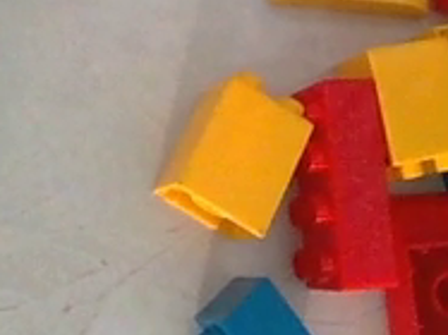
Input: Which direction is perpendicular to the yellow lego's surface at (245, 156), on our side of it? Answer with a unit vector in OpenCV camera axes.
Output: (0.27, -0.09, -0.96)
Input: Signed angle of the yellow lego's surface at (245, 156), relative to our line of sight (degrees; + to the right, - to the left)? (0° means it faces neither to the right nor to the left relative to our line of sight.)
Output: 17
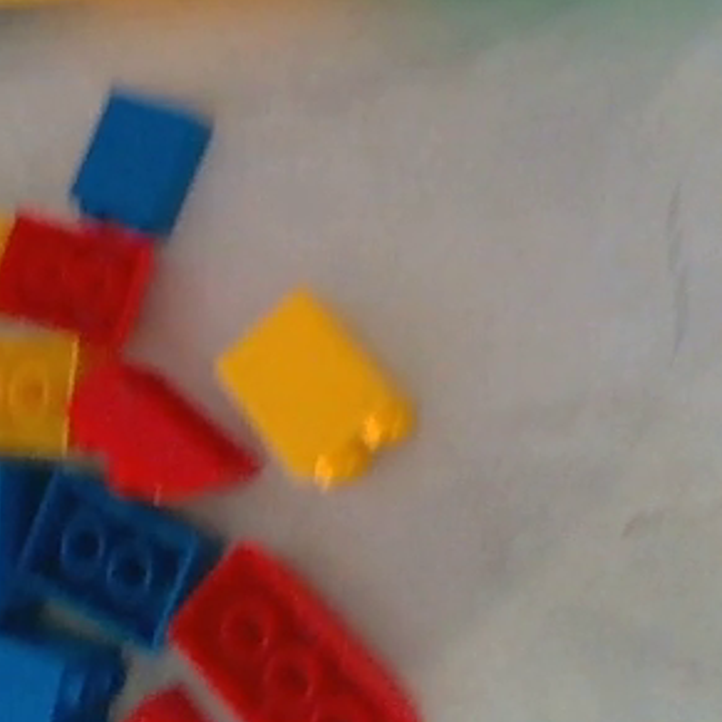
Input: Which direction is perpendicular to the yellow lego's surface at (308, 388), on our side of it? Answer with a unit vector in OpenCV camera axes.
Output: (-0.24, -0.11, -0.96)
